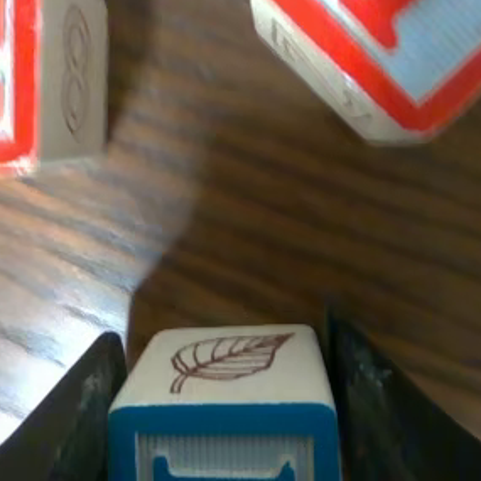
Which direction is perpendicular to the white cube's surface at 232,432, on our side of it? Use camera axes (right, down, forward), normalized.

[-0.03, 0.15, -0.99]

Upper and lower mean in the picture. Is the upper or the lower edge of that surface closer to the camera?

The upper edge.

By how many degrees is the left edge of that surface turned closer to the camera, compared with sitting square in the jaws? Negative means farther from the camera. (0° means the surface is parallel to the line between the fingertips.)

-4

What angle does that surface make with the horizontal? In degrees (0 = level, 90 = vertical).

2°.

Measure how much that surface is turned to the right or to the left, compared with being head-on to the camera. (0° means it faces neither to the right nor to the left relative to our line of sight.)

3° to the left.

